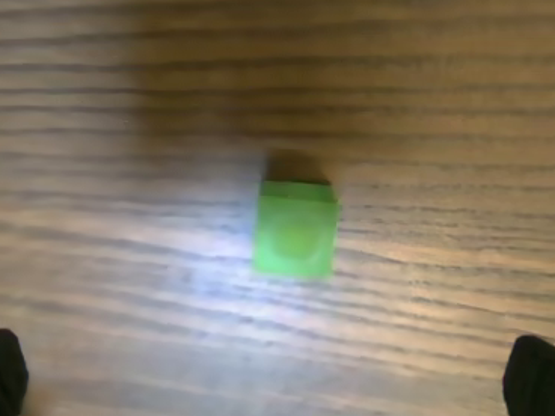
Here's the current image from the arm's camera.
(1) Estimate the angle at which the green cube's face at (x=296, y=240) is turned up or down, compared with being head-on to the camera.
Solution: Down by 7 deg.
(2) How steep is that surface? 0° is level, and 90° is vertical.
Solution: 8 deg.
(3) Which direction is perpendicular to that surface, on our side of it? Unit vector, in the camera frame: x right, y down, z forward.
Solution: x=-0.04, y=0.06, z=-1.00
